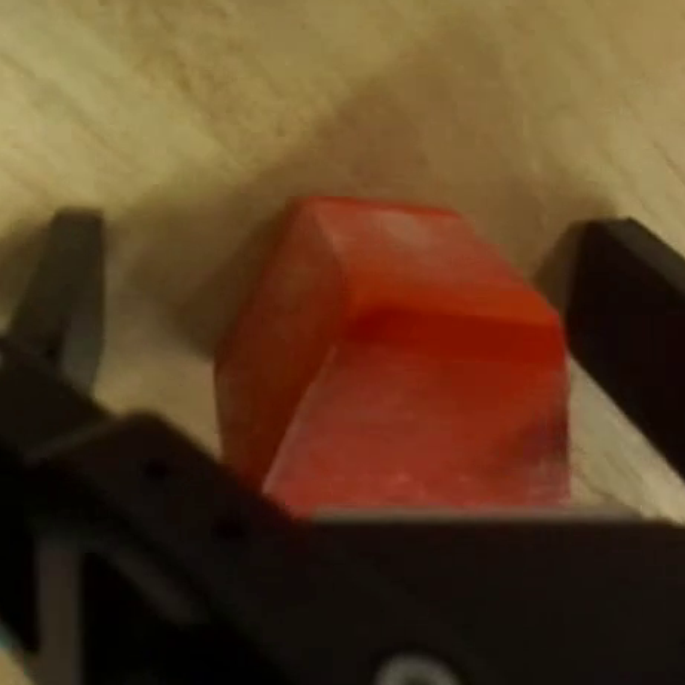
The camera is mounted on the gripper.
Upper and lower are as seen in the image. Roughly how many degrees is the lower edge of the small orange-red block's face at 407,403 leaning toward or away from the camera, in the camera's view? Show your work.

Normal (right, down, forward): [0.18, 0.45, -0.87]
Result: away from the camera by 31 deg

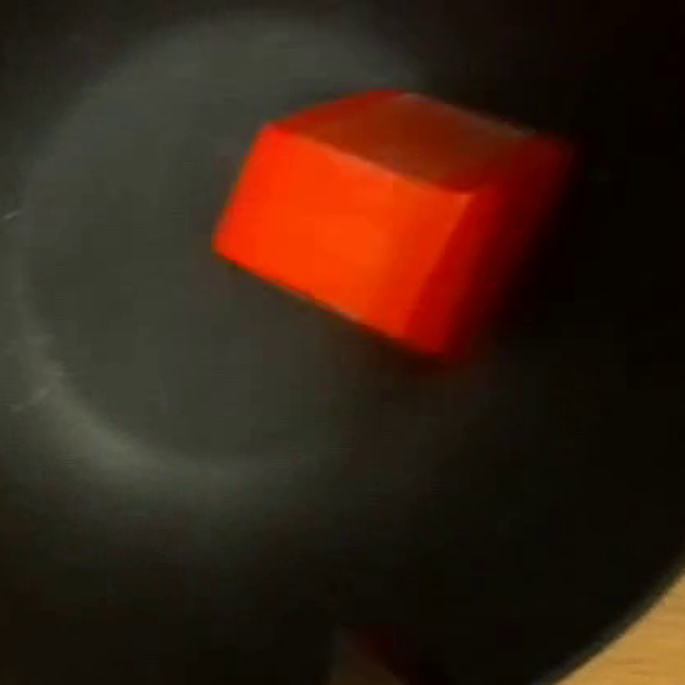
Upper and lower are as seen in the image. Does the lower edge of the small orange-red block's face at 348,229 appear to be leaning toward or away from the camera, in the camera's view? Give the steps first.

Normal (right, down, forward): [-0.37, 0.27, -0.89]
Result: away from the camera

